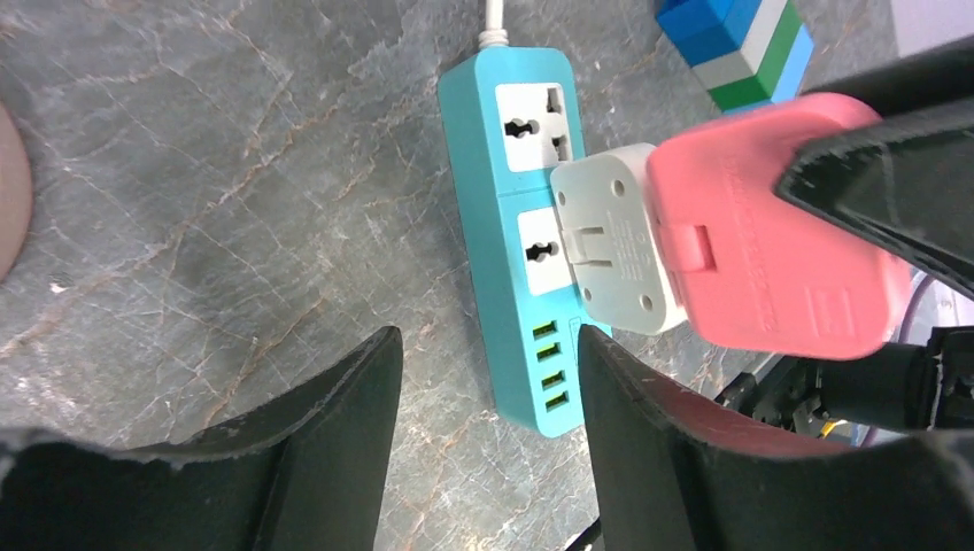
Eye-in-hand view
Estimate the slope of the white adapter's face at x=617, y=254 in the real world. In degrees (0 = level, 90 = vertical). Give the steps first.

Normal (right, down, forward): (-0.86, 0.35, -0.37)
Up: (0.52, 0.02, -0.85)
Result: 82 degrees

